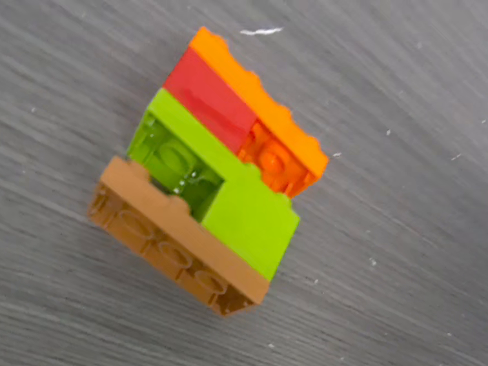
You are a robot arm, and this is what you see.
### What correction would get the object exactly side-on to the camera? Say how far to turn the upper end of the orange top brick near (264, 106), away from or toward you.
turn it 8 degrees away from me

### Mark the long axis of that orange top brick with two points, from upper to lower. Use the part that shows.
(195, 34) and (325, 170)

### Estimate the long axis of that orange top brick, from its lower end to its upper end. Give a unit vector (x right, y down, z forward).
x=-0.77, y=-0.61, z=-0.18

